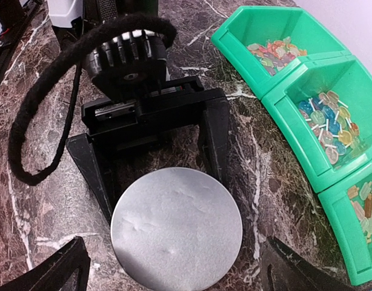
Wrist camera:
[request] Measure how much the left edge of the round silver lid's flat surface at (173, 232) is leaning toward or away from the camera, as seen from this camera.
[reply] Toward by 3 degrees
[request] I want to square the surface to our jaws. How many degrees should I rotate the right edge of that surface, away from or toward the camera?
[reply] Turn it toward the camera by 4 degrees
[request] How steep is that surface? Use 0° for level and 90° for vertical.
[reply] 3 degrees
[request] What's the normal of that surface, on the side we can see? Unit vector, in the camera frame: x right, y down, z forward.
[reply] [0.11, -0.48, -0.87]
